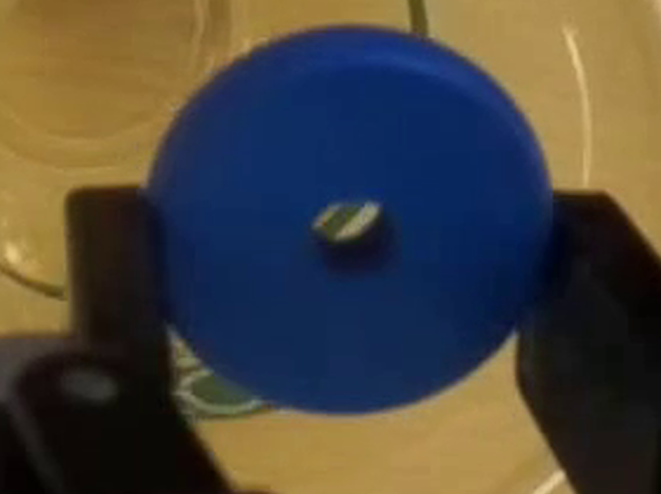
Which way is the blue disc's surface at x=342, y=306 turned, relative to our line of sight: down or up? Down
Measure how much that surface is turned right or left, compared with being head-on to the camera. 8° right
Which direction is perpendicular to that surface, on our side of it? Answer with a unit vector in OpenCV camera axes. (0.12, 0.35, -0.93)
